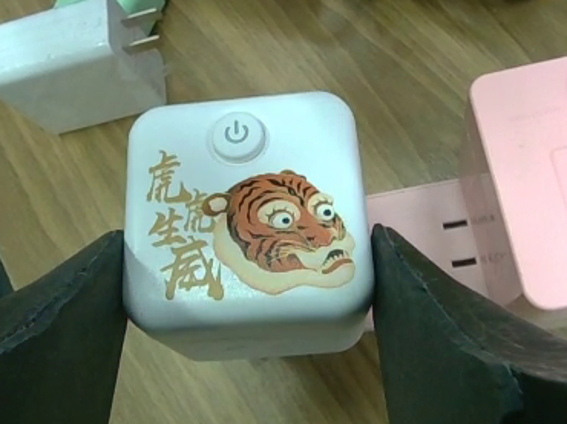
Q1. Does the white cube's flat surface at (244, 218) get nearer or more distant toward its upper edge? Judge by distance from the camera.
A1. more distant

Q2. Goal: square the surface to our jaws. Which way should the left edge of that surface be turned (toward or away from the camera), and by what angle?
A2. turn it toward the camera by 4°

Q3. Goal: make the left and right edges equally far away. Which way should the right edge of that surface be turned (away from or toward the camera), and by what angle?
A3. turn it away from the camera by 8°

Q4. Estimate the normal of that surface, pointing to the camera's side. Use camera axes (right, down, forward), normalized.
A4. x=-0.07, y=-0.34, z=-0.94

